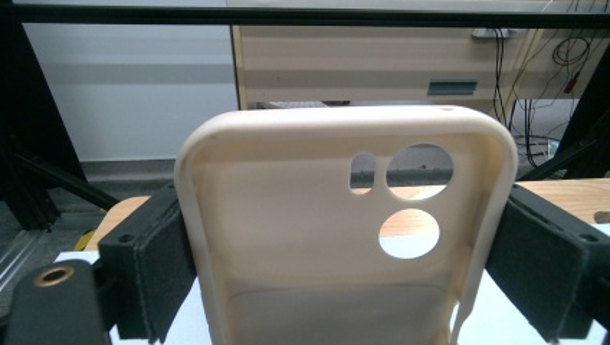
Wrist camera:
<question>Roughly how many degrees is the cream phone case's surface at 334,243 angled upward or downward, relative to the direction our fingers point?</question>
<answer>6° down</answer>
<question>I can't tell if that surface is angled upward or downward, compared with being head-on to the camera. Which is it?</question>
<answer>Down</answer>
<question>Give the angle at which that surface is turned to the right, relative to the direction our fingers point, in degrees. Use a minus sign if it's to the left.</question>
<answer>2</answer>
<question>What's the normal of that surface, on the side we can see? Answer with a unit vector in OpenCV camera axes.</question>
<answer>x=0.03, y=0.40, z=-0.92</answer>
